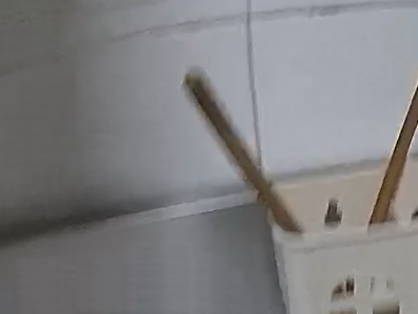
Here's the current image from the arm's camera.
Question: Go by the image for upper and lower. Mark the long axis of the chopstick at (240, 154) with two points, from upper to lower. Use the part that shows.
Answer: (187, 72) and (295, 235)

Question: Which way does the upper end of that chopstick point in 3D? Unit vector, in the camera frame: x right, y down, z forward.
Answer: x=-0.51, y=-0.69, z=-0.52

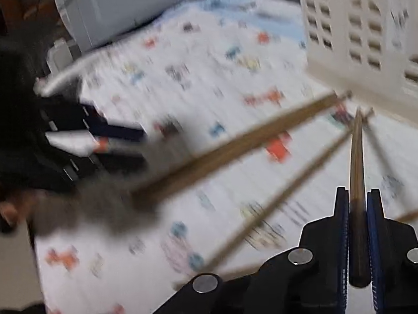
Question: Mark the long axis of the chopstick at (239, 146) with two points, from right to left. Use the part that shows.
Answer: (348, 90) and (133, 204)

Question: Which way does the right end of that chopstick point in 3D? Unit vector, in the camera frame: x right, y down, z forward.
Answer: x=0.89, y=-0.46, z=0.03

